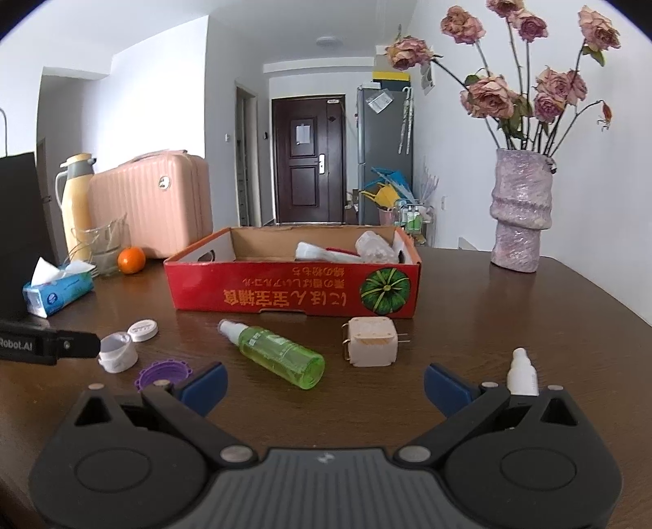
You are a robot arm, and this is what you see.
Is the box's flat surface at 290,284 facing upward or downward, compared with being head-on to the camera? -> downward
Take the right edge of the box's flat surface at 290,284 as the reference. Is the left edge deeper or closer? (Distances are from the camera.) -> deeper
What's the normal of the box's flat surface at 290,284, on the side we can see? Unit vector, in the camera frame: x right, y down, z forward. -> (-0.10, 0.37, -0.92)
